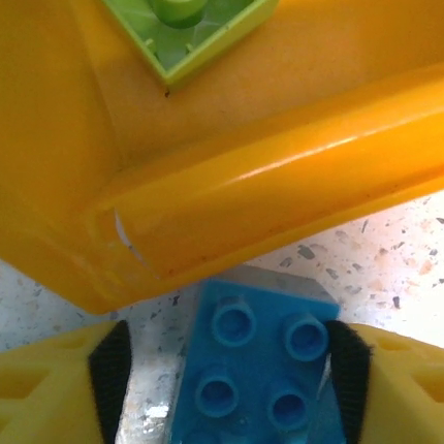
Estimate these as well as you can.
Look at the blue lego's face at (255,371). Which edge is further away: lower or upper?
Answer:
Lower
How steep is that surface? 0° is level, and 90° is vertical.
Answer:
5°
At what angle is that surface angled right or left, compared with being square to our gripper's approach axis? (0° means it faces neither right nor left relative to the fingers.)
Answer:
Right by 2°
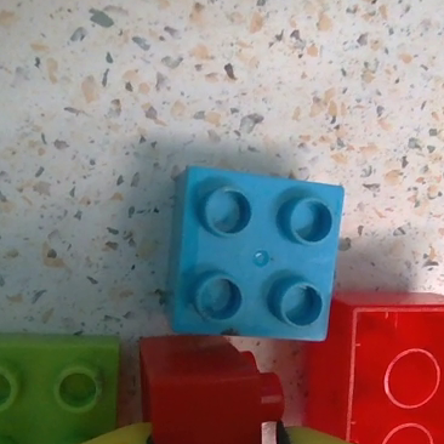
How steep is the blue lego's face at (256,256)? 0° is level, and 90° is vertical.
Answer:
3°
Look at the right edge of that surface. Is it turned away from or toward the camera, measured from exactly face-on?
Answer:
Away
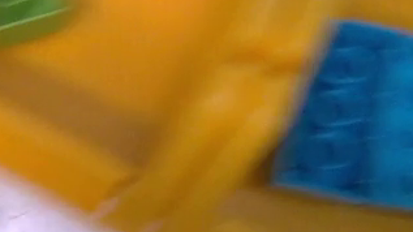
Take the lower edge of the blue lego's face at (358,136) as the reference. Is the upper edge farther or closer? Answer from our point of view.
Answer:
Farther
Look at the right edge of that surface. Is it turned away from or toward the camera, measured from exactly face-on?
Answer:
Away
